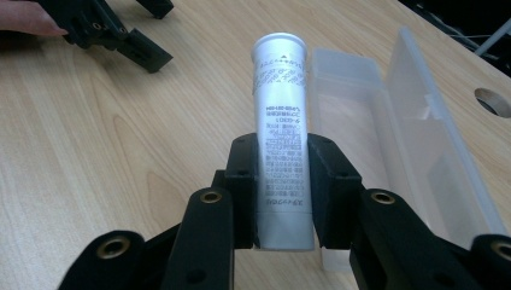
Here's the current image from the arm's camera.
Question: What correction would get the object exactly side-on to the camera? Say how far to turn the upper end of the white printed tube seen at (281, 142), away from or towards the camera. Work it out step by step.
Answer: Ends: upper (277, 33); lower (285, 250)
Axis, lower to upper (right, down, forward): (0.00, -0.95, 0.31)
Result: turn it towards the camera by 22 deg

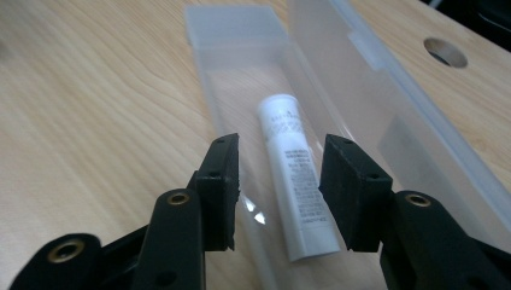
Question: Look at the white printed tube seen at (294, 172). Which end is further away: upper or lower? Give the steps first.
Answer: Ends: upper (275, 95); lower (314, 256)
Axis, lower to upper (right, down, forward): (-0.16, -0.86, 0.48)
Result: upper

